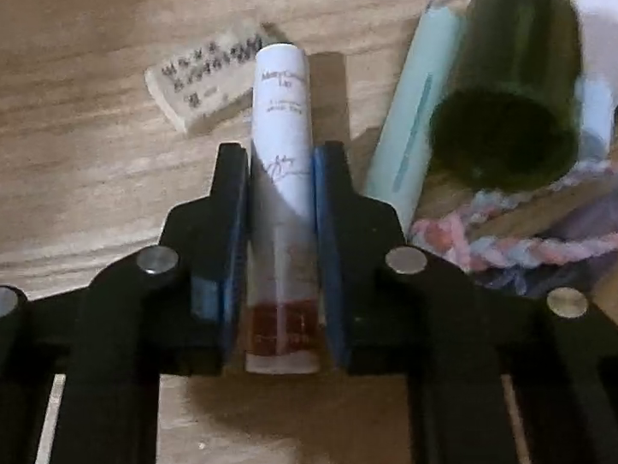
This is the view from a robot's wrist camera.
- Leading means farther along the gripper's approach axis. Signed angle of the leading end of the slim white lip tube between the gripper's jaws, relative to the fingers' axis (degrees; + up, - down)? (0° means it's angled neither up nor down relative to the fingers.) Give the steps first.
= Ends: upper (278,44); lower (287,373)
Axis, lower to upper (right, down, forward): [-0.05, -0.94, 0.33]
Fingers: [-0.05, -0.61, 0.79]
Result: 33
